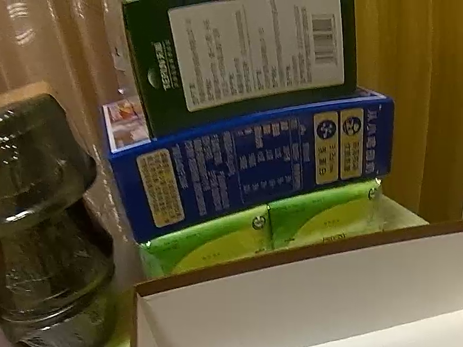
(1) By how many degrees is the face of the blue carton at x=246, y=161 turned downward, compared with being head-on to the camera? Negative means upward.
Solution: 21
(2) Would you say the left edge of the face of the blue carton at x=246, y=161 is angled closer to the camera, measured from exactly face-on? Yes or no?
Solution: yes
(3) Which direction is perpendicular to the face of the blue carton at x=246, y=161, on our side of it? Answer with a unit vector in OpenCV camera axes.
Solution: [0.31, 0.36, -0.88]
